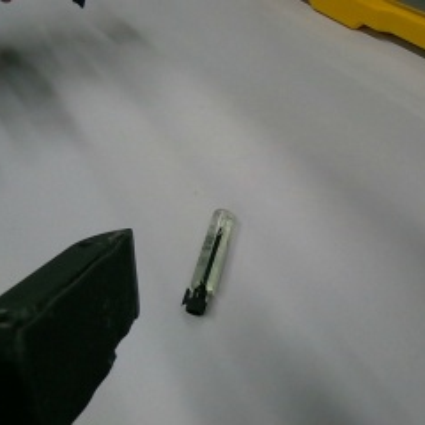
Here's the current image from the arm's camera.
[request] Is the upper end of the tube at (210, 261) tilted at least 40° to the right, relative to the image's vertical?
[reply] no
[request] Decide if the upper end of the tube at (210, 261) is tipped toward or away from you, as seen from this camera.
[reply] away
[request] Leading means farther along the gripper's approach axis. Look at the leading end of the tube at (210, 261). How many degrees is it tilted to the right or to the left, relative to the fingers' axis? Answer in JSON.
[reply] {"direction": "right", "degrees": 11}
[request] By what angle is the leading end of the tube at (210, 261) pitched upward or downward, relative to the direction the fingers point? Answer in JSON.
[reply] {"direction": "up", "degrees": 37}
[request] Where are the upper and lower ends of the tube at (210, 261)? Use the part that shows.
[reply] (225, 209) and (194, 314)
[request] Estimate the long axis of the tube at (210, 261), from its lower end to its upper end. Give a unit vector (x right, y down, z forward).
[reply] (0.26, -0.81, 0.53)
